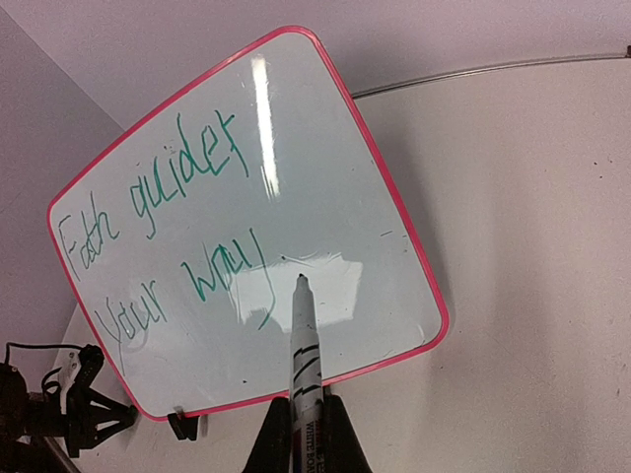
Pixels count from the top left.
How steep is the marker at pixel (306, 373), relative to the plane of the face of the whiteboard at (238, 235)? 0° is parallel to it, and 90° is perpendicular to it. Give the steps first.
Ends: upper (303, 274); lower (308, 472)
Axis, lower to upper (right, down, forward): [-0.04, -0.51, 0.86]
Other normal: [-0.18, 0.18, -0.97]
Result: 66 deg
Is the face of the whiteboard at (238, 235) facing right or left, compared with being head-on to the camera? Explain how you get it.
Normal (right, down, forward): [-0.18, 0.18, -0.97]
Result: left
